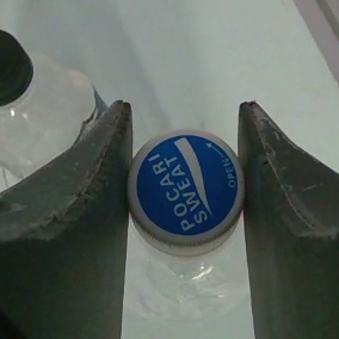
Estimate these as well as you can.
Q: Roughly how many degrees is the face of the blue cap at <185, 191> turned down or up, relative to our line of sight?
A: Up by 16 degrees.
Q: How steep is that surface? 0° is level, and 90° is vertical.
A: 4 degrees.
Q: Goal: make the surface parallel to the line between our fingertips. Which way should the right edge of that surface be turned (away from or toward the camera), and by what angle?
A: Turn it toward the camera by 2 degrees.
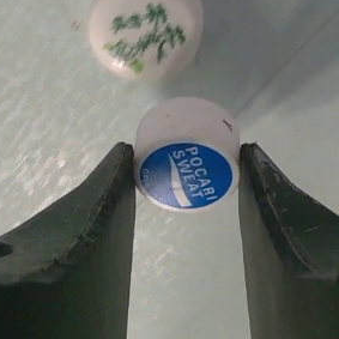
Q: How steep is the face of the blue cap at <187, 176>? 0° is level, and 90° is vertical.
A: 4 degrees.
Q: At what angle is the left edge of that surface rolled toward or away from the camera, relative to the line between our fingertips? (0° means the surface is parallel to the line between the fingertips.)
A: Away by 1 degree.
